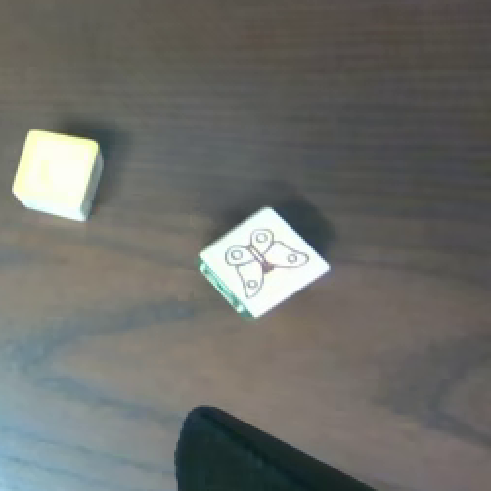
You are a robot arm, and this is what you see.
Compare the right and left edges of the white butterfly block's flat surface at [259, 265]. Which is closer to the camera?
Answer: Left.
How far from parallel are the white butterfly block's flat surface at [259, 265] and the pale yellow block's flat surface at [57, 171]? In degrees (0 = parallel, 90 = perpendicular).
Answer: 5°.
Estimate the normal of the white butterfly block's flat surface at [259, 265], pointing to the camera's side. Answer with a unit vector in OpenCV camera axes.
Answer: (0.16, -0.11, -0.98)
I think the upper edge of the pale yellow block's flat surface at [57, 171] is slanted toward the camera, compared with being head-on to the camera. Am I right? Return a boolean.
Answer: False
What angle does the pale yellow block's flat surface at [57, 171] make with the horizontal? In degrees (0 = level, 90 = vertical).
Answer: 2°.
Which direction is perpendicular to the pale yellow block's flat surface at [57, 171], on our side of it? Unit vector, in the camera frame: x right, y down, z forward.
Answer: (0.08, -0.13, -0.99)
